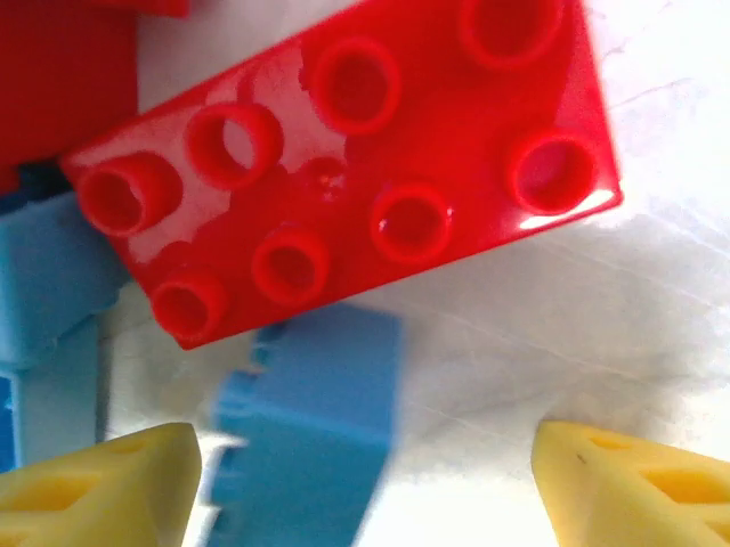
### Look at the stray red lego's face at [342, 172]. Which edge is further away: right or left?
left

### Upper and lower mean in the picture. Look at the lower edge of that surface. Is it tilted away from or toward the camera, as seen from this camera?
away

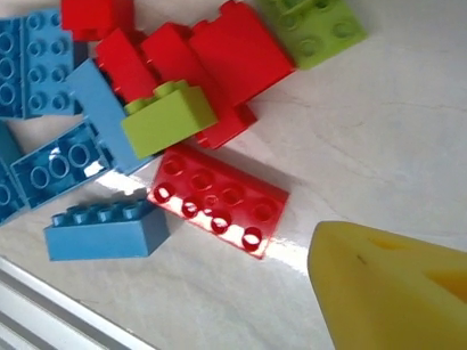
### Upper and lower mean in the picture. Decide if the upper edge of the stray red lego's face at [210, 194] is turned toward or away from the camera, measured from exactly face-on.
toward

